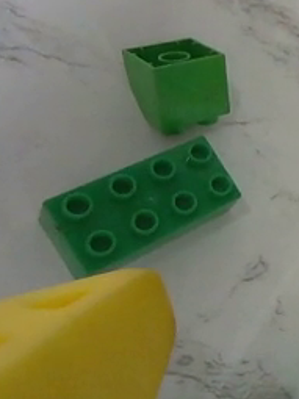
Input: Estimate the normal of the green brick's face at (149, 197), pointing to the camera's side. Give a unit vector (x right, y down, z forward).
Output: [0.18, -0.34, -0.92]
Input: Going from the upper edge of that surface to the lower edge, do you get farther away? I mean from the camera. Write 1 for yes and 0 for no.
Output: 0
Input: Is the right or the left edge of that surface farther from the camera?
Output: The right edge.
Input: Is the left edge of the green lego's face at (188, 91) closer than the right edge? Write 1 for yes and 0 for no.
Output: 1
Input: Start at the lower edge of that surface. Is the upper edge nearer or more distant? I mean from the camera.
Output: Nearer.
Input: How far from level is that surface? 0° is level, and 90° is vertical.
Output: 47 deg.
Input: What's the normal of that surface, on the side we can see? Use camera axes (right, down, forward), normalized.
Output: [0.40, 0.42, -0.81]
